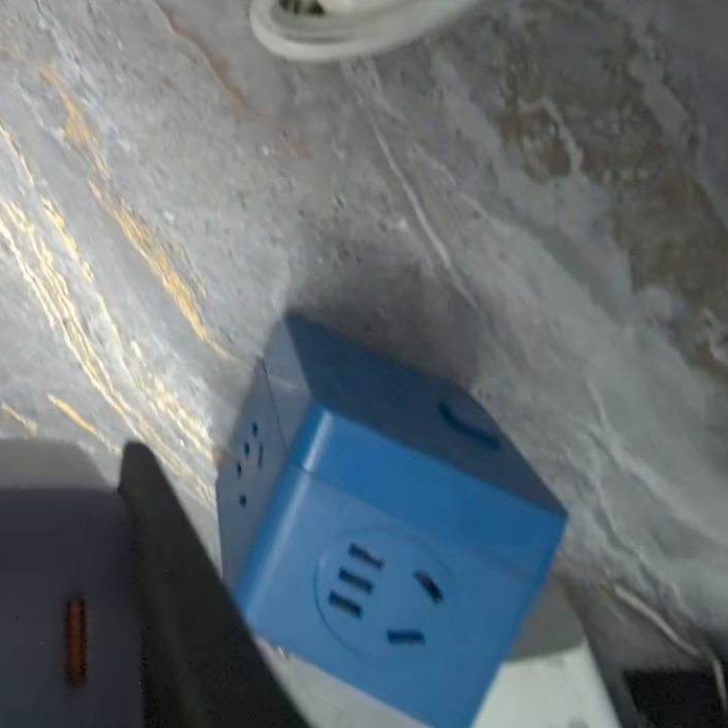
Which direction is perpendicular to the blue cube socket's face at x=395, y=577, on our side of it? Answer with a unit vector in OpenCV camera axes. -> [0.22, 0.35, -0.91]
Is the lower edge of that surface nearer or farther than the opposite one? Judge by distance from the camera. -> farther
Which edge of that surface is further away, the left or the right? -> right
